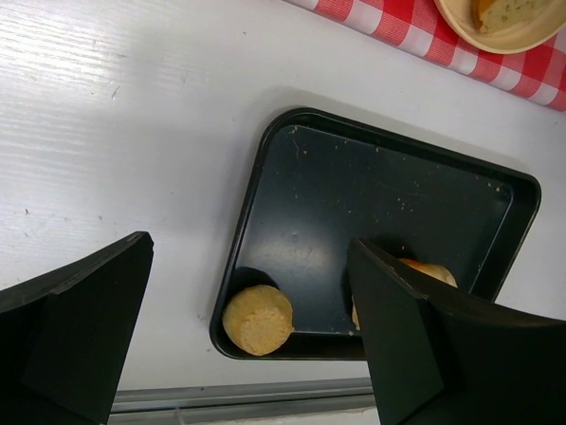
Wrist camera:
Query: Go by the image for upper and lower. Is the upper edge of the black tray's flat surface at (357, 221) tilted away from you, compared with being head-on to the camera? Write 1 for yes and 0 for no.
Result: 0
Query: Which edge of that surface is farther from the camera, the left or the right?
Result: The right edge.
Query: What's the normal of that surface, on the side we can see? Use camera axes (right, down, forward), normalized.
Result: x=0.35, y=0.35, z=-0.87
